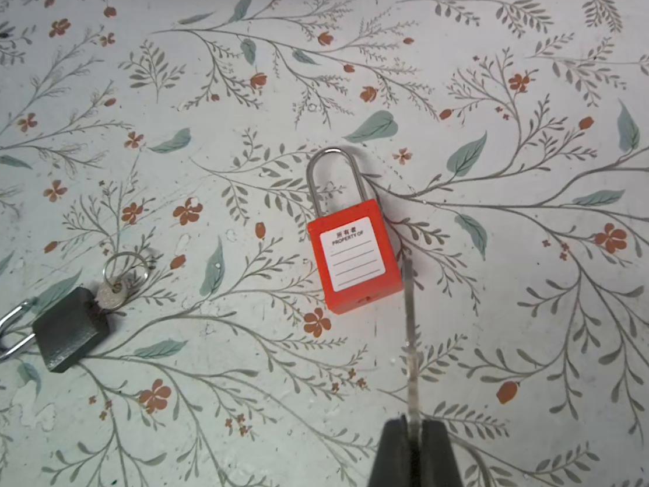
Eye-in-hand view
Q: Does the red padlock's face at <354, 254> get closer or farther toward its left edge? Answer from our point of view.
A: farther
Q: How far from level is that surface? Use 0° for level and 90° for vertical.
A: 1 degree
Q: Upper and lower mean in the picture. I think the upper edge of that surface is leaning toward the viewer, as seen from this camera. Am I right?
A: no
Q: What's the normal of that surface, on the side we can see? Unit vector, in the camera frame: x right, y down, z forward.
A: (-0.29, -0.29, -0.91)
